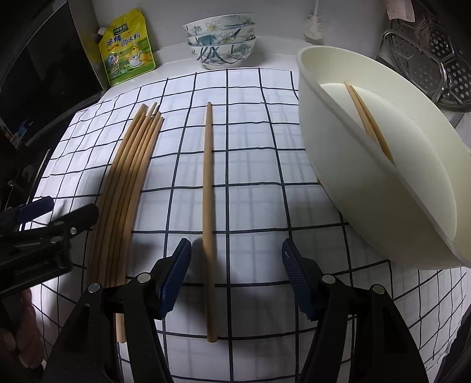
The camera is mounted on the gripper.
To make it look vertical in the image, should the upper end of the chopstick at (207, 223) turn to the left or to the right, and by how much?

Turn it to the right by 1°

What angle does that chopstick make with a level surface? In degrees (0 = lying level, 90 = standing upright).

0°

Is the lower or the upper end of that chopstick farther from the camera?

The upper end

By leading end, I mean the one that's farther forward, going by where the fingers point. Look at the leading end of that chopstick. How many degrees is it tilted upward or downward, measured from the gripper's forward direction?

Upward by 49°

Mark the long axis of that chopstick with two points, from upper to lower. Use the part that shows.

(210, 102) and (214, 342)

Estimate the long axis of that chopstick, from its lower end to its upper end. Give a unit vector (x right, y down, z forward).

(-0.07, -0.87, 0.48)

